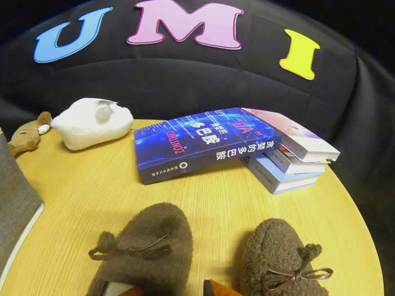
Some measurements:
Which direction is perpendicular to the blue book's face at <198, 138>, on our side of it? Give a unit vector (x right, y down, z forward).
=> x=-0.12, y=-0.82, z=-0.57
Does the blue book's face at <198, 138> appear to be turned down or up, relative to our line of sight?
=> up
